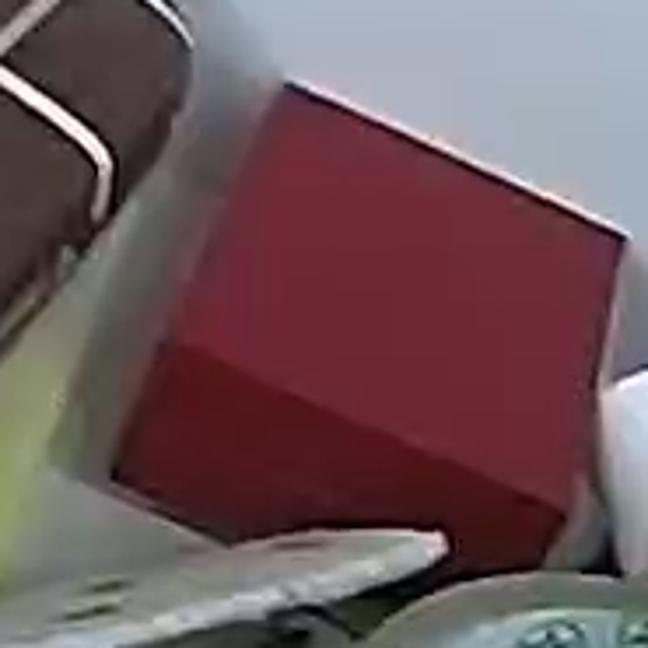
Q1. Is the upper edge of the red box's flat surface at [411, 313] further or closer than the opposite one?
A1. Further.

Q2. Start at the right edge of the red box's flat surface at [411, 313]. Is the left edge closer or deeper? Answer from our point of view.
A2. Closer.

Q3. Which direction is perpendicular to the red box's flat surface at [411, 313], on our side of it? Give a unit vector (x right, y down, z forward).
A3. [0.33, -0.70, -0.64]

